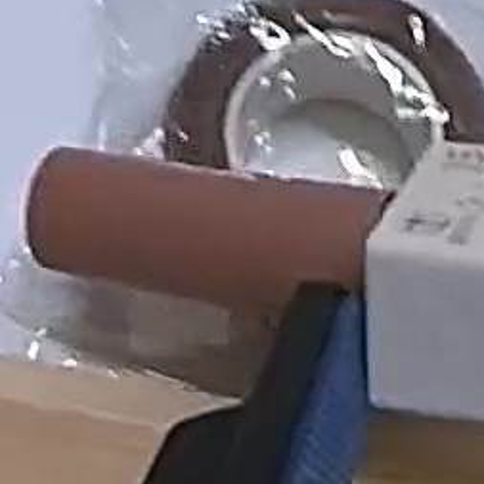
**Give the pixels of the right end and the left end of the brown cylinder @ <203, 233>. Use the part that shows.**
<382, 254> and <25, 209>

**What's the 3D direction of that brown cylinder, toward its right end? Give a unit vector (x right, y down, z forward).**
[0.90, 0.10, -0.42]

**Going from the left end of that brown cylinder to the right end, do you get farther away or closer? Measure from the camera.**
Closer

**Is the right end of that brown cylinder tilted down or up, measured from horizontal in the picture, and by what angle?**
Down by 7°

